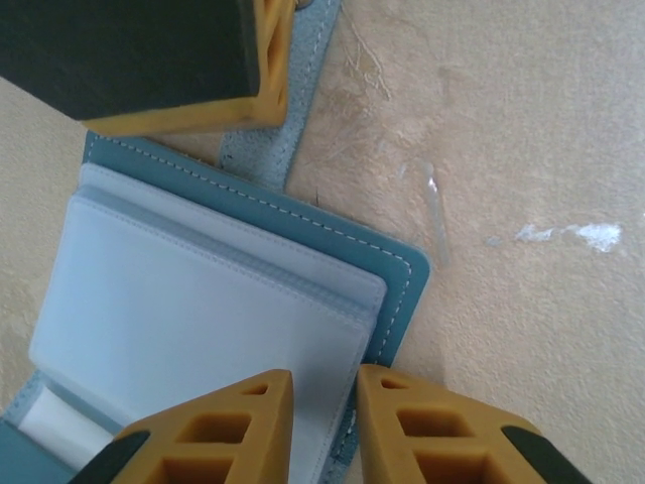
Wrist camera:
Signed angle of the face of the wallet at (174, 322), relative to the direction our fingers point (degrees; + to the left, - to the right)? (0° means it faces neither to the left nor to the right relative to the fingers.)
19
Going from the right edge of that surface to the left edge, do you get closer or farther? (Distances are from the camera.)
Farther
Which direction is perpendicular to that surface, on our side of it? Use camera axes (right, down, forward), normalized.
(-0.29, 0.05, -0.96)
